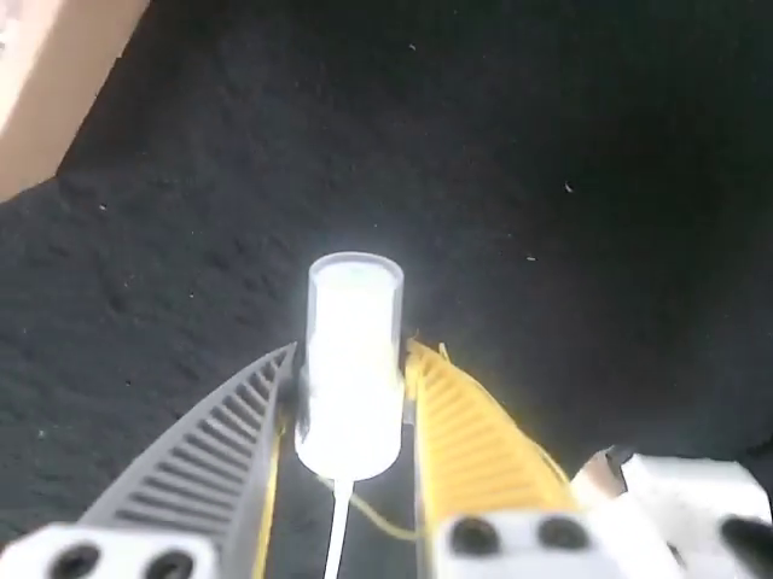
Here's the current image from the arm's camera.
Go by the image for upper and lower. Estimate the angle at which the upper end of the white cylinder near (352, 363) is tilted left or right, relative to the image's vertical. 1° right
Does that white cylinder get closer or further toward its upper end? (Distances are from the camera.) Closer
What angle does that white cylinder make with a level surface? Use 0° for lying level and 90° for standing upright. 15°
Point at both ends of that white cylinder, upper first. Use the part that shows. (354, 252) and (350, 480)
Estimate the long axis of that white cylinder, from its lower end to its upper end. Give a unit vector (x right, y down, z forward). x=0.02, y=-0.99, z=-0.14
